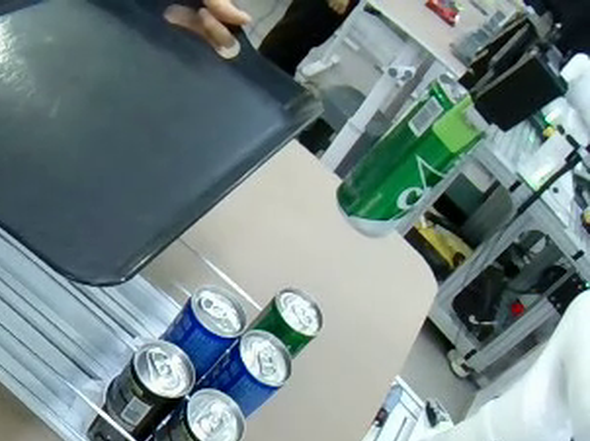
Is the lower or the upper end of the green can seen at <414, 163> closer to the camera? upper
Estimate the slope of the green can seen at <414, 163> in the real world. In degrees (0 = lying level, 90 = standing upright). 87°
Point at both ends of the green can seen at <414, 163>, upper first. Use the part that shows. <472, 98> and <354, 227>
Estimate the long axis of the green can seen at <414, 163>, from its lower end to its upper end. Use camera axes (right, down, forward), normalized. [0.57, -0.65, -0.50]
